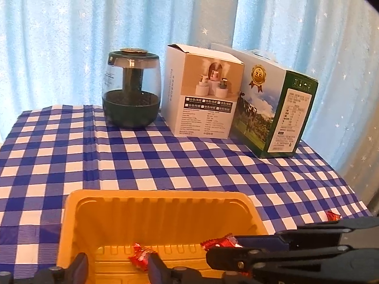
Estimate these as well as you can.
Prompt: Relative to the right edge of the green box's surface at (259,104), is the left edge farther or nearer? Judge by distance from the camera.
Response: farther

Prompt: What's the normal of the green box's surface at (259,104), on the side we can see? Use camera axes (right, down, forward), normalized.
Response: [-0.87, 0.07, -0.48]

